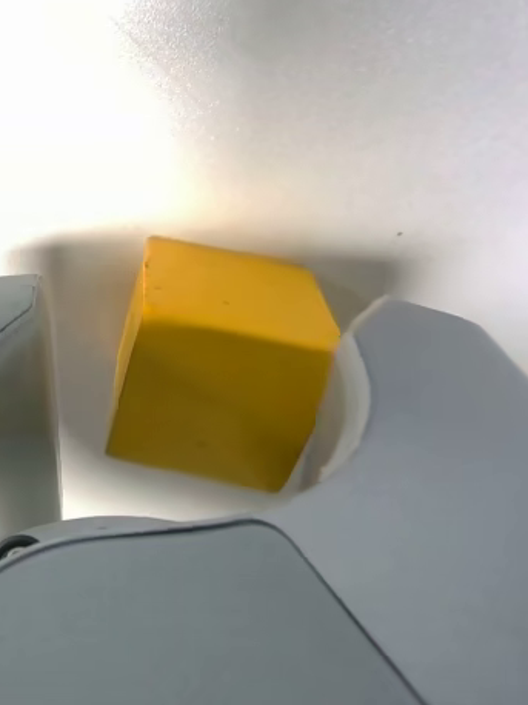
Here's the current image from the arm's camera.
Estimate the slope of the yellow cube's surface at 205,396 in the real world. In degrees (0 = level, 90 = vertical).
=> 9°.
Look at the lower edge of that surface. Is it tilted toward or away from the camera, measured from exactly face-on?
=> Away from the camera.
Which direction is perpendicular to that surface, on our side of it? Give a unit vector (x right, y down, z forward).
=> x=0.00, y=0.46, z=-0.89
